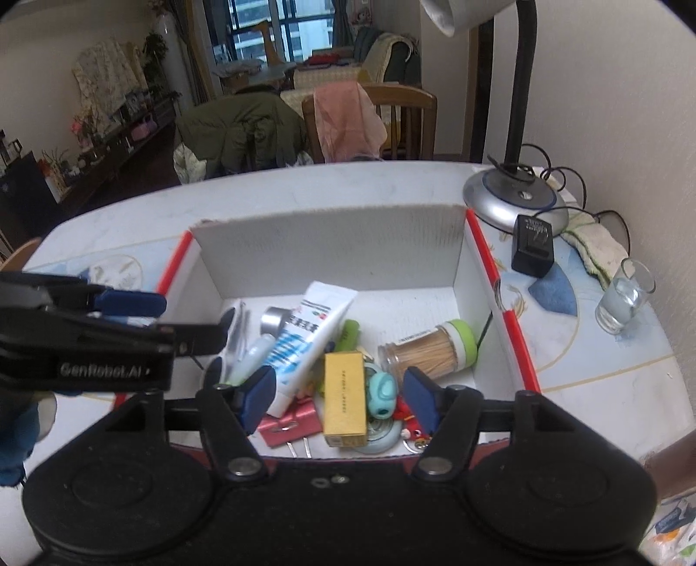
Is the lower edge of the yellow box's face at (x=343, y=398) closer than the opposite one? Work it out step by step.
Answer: Normal (right, down, forward): (-0.09, -0.69, -0.72)
Result: Yep
